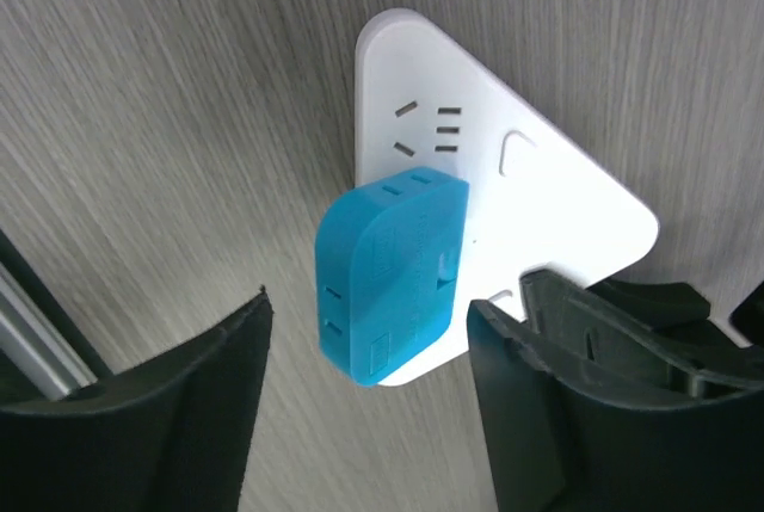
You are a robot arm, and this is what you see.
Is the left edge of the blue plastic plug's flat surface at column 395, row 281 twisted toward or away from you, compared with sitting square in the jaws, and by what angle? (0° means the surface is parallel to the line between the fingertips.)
Toward by 44°
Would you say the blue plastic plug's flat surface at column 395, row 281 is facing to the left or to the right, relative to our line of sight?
Right
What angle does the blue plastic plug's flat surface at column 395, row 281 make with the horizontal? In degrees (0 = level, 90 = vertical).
30°
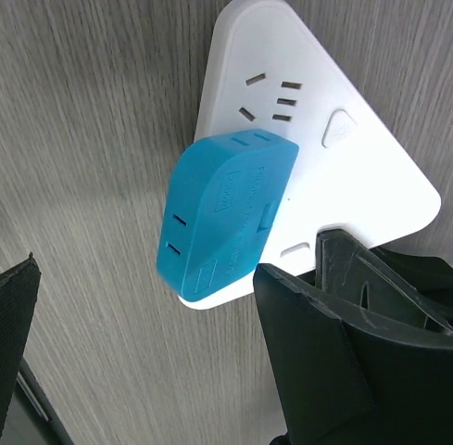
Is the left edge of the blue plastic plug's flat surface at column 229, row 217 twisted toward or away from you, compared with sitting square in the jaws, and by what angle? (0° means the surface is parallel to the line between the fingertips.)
Toward by 37°
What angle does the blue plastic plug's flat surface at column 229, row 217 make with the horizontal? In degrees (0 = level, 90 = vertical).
29°
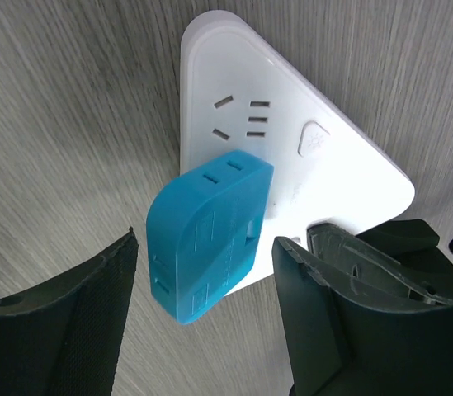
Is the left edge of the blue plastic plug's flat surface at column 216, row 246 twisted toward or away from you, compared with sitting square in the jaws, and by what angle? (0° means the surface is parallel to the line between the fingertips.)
Toward by 45°
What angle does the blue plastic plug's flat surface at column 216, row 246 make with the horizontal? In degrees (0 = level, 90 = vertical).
29°
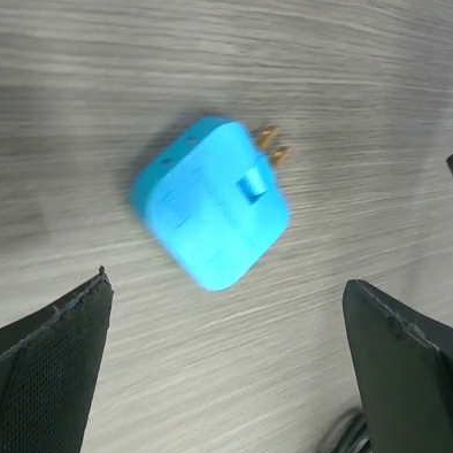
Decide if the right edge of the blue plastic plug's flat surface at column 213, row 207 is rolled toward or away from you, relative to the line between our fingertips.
Away
